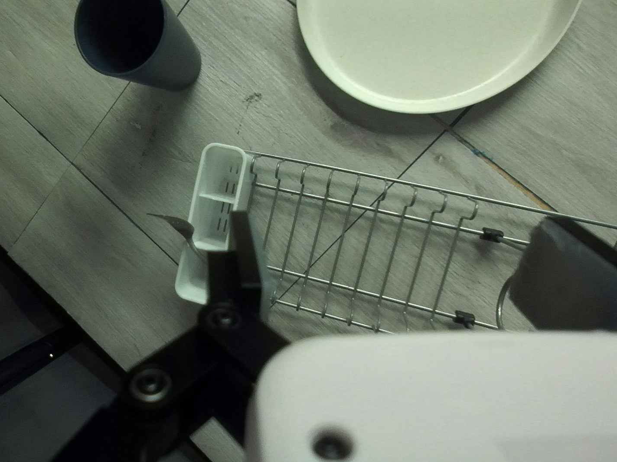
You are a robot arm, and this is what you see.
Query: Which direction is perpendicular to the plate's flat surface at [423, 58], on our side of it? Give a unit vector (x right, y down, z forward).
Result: (-0.06, 0.08, -0.99)
